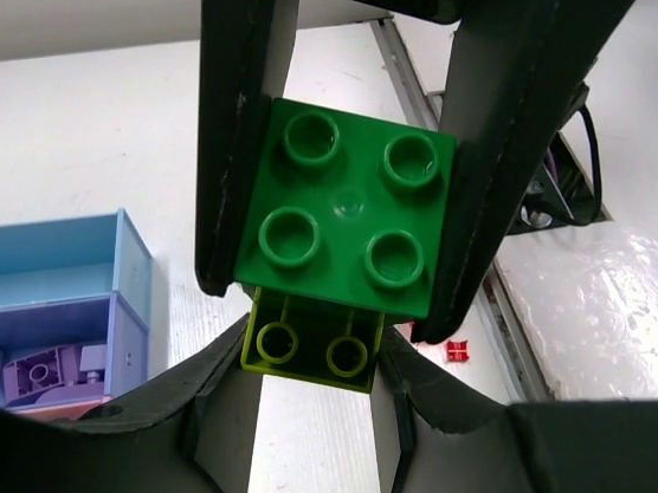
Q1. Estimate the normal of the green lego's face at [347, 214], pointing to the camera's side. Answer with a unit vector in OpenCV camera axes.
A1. [0.03, -0.09, -1.00]

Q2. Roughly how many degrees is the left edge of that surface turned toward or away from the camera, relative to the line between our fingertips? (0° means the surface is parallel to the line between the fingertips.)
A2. toward by 2°

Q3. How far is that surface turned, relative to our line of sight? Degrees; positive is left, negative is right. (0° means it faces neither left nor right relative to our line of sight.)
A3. -4

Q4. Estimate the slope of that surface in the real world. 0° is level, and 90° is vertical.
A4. 27°

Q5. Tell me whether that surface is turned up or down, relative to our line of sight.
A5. up

